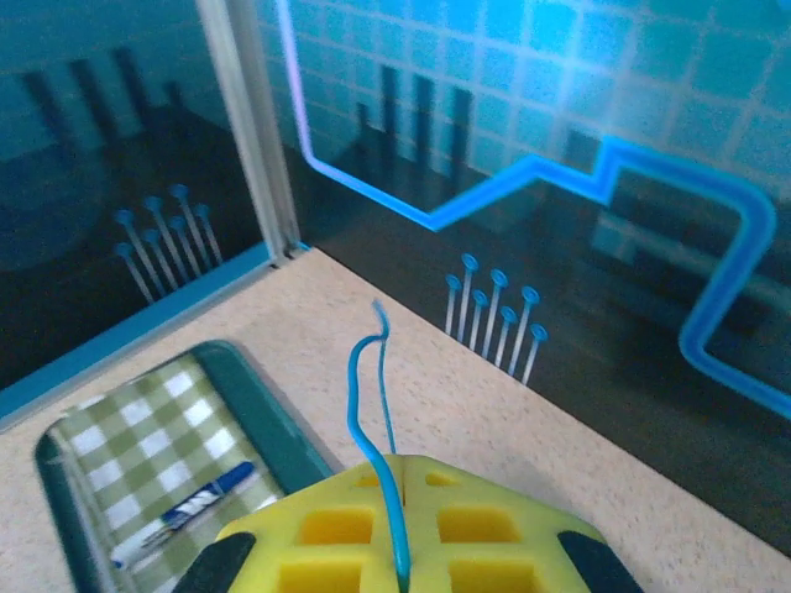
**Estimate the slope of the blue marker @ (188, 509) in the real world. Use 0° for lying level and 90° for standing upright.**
1 degree.

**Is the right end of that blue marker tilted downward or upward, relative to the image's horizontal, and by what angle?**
37 degrees up.

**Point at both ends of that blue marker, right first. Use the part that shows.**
(251, 462) and (114, 565)

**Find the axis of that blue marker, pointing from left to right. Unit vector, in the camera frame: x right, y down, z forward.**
(0.73, -0.49, 0.49)

